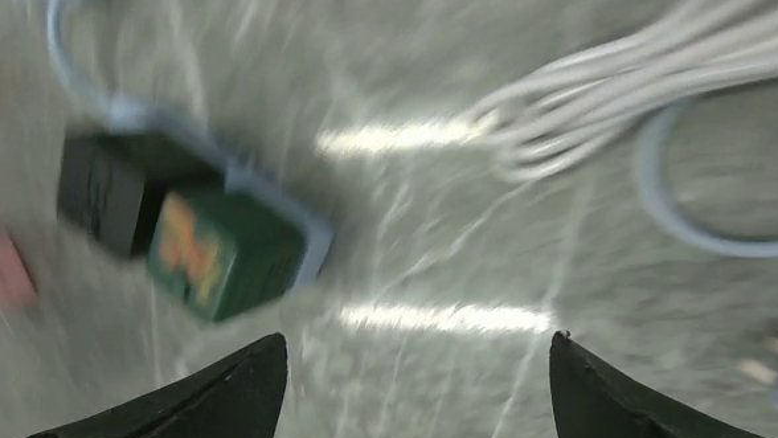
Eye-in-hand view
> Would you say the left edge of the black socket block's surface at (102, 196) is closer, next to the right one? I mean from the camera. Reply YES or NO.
NO
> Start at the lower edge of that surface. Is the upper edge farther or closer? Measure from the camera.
Closer.
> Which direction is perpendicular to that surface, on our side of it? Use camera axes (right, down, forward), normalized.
x=-0.45, y=0.17, z=-0.88
